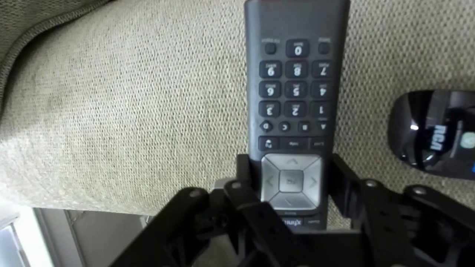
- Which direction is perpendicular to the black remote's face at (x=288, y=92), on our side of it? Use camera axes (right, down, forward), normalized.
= (-0.10, 0.31, -0.95)
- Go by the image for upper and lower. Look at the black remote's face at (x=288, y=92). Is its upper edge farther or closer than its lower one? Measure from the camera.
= Closer.
